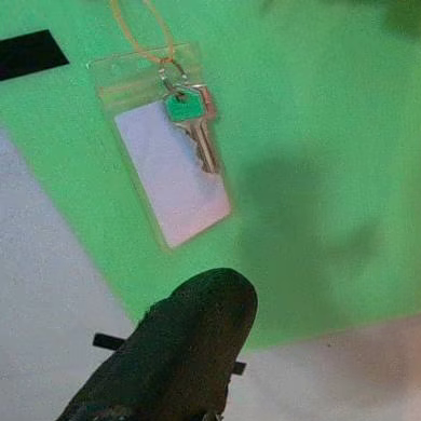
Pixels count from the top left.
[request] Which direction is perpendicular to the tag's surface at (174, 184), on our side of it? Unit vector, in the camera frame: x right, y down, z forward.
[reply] x=0.51, y=0.24, z=-0.83
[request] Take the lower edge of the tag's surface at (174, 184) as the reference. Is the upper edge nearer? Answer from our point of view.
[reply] Yes
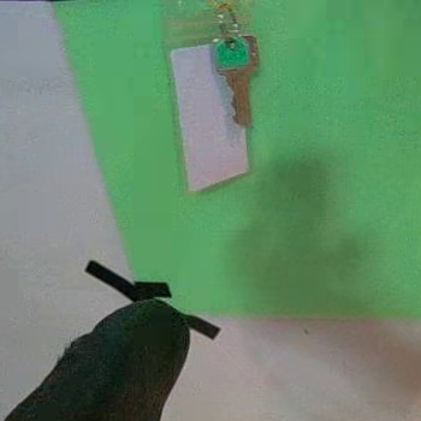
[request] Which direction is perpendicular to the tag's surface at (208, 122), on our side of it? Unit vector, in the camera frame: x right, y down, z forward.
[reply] x=0.48, y=0.34, z=-0.81
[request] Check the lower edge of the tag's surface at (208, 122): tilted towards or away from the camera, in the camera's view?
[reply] Away
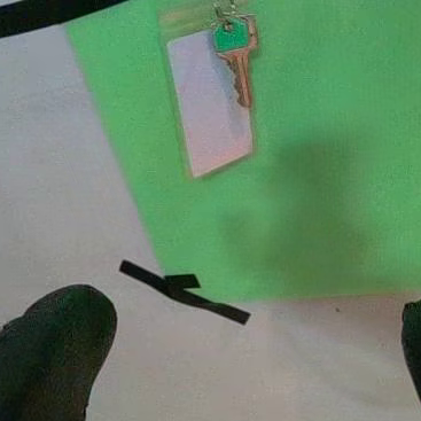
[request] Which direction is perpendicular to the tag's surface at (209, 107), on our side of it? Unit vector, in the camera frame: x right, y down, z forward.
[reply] x=0.43, y=0.29, z=-0.85
